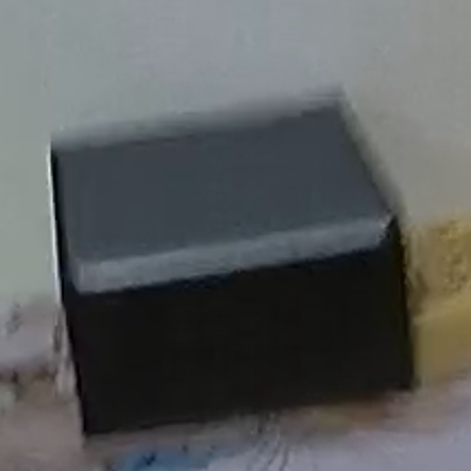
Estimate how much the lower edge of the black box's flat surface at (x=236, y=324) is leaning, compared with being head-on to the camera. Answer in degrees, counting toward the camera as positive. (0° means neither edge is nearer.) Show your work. Normal (right, down, forward): [0.10, 0.40, -0.91]
Result: -27
